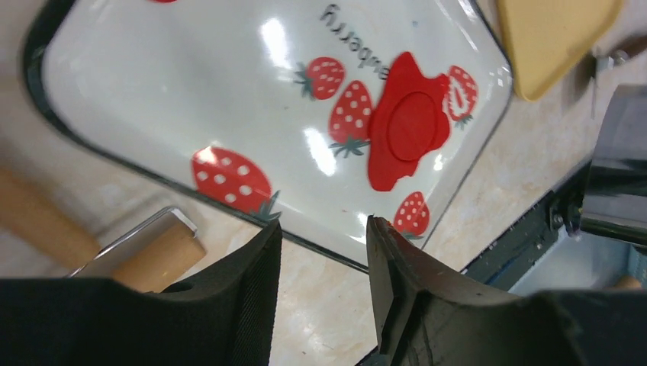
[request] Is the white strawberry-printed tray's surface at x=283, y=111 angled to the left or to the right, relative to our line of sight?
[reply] right
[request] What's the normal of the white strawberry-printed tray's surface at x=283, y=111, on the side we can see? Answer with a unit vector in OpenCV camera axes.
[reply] [0.48, 0.30, -0.82]
